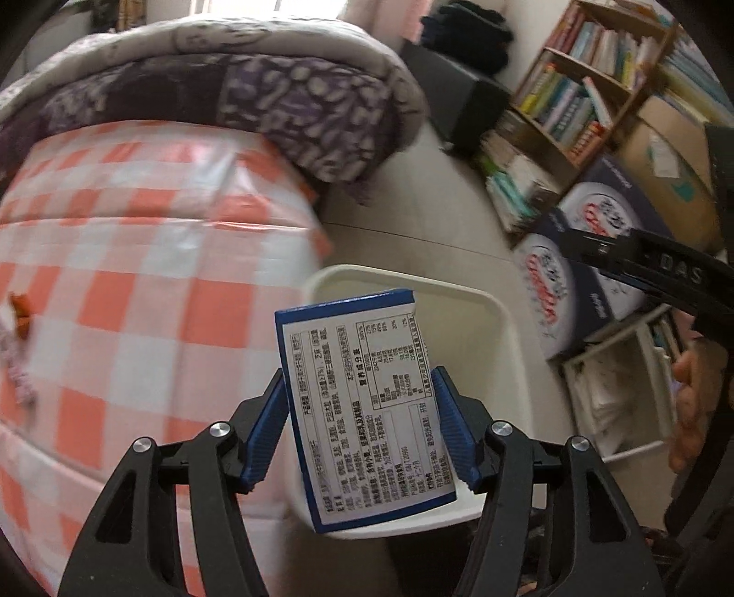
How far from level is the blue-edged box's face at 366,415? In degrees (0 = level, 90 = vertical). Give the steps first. Normal (right, down, forward): [0.10, -0.37, -0.92]
Up: [0.32, -0.50, -0.80]
Result: 16°
